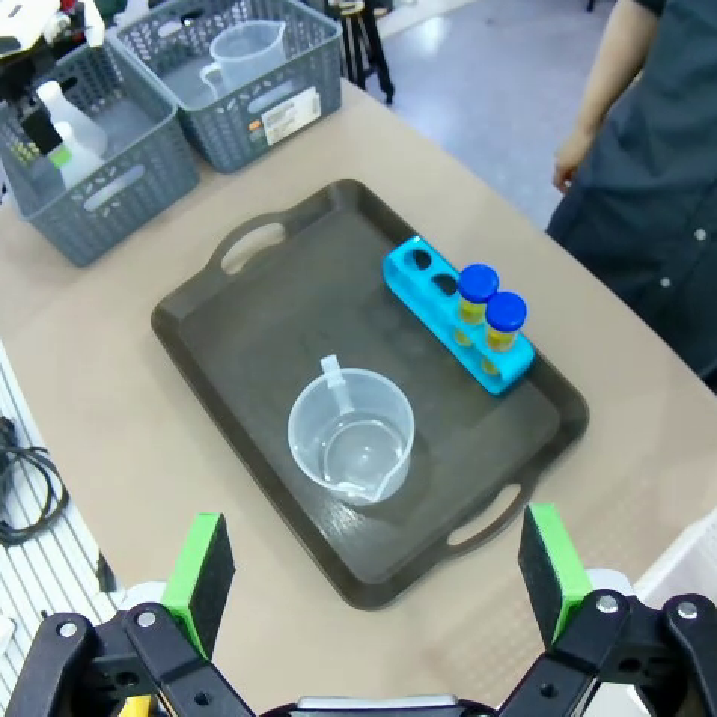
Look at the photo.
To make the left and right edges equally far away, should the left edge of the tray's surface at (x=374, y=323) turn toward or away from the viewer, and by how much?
Turn it toward the viewer by 4°

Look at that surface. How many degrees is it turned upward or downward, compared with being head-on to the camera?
Up by 27°

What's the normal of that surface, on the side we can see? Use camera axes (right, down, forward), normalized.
x=-0.09, y=-0.39, z=-0.91

